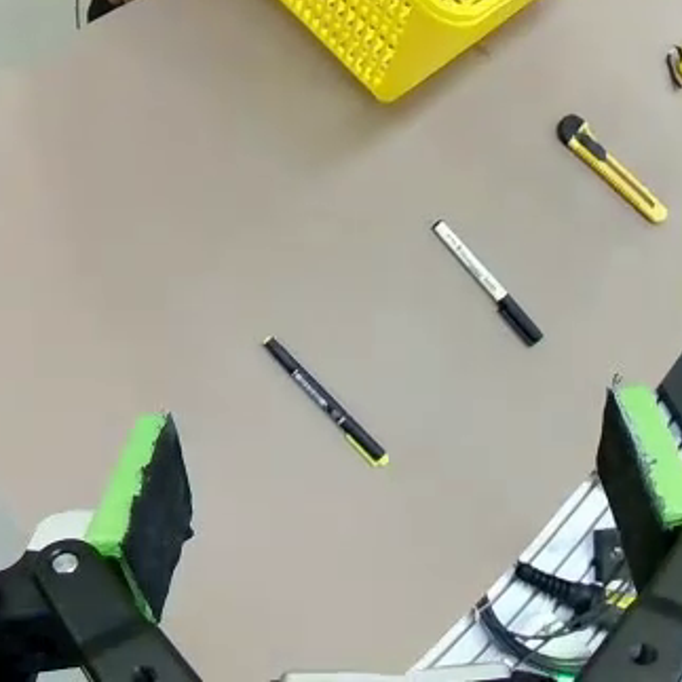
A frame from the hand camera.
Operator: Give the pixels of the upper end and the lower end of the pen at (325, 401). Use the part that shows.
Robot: (266, 338) and (384, 464)
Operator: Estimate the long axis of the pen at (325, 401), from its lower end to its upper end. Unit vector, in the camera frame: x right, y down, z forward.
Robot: x=-0.68, y=-0.73, z=-0.01
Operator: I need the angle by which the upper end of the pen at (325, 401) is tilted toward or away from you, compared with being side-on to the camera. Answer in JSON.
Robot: {"direction": "toward", "degrees": 3}
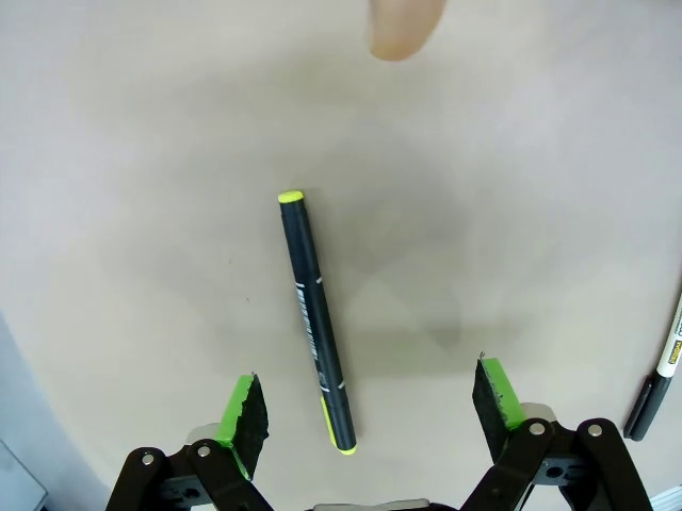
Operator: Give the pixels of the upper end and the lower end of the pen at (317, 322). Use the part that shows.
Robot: (290, 190) and (347, 454)
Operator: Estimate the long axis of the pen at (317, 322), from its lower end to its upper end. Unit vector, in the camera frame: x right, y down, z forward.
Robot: x=-0.15, y=-0.93, z=-0.34
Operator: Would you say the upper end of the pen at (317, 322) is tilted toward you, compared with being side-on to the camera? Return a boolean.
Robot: True
